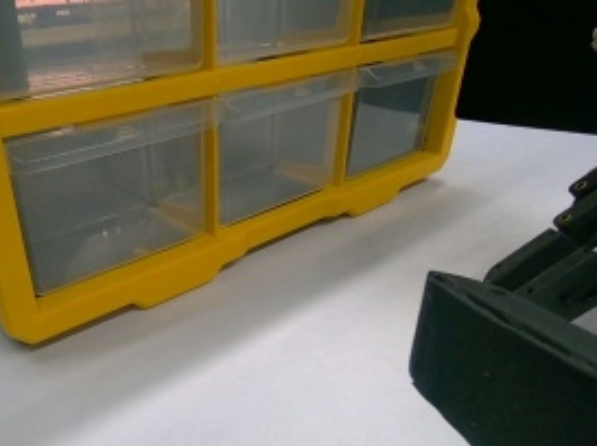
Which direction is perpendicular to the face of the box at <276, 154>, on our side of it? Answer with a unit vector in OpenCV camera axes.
(0.76, 0.30, -0.57)

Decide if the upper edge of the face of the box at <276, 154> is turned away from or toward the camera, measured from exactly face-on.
Toward

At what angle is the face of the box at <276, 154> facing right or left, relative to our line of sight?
Right by 49 degrees

